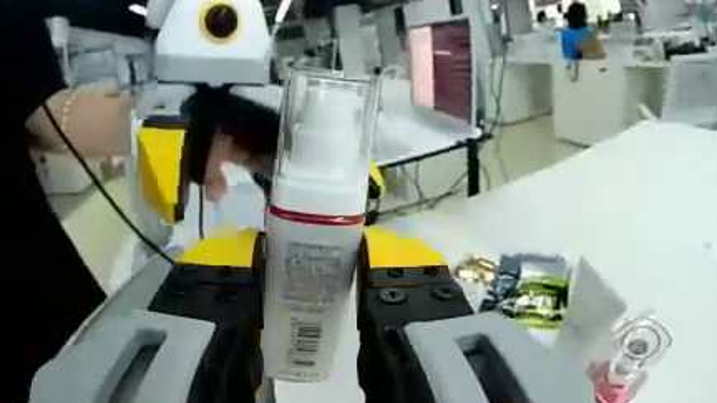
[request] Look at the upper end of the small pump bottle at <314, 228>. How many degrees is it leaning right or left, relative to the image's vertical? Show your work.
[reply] Ends: upper <332, 72>; lower <294, 380>
Result: Right by 7 deg.
